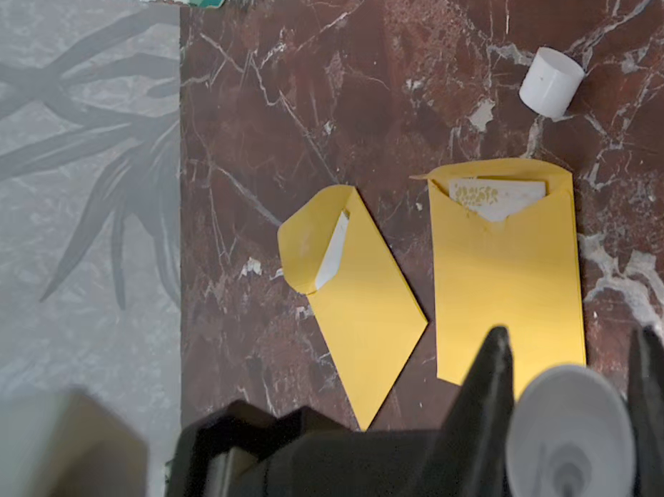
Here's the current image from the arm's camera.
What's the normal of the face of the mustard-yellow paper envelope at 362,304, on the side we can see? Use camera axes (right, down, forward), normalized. (-0.88, 0.17, -0.45)
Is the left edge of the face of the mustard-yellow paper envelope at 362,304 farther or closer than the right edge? Farther.
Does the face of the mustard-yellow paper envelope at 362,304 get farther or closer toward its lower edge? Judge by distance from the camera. Farther.
